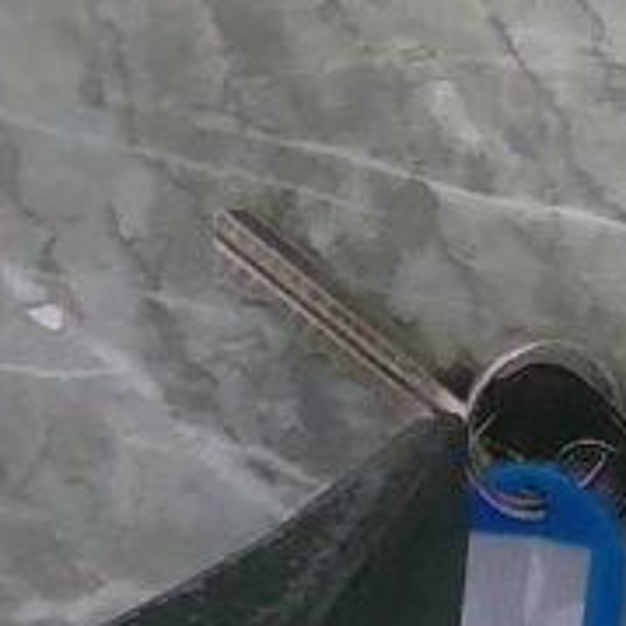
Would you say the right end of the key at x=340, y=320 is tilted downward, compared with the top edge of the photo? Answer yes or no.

yes

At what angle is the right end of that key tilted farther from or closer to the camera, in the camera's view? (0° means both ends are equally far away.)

1 deg closer to the camera

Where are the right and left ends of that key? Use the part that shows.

x=462, y=419 and x=215, y=219

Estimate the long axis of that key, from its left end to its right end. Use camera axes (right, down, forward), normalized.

[0.77, 0.64, -0.03]

